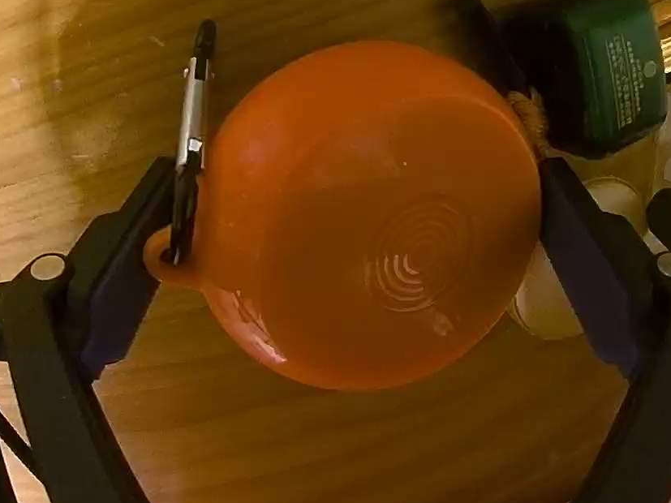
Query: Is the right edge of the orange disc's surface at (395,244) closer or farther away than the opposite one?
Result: Farther away.
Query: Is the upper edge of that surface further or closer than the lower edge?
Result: Closer.
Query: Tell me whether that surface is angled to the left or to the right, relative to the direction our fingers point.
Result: To the right.
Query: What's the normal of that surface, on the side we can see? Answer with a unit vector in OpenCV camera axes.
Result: x=0.32, y=0.43, z=-0.85
